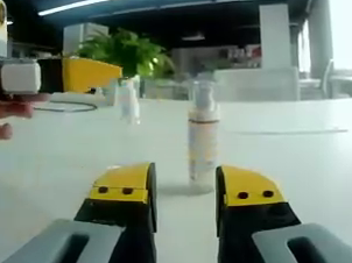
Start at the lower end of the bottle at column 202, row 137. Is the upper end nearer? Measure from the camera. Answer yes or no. yes
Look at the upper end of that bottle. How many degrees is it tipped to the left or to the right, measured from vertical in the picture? to the right by 3°
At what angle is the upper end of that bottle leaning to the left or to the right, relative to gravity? to the right by 3°
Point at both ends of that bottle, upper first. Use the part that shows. column 204, row 81 and column 199, row 192
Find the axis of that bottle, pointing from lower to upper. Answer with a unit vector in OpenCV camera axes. x=0.04, y=-0.98, z=-0.18
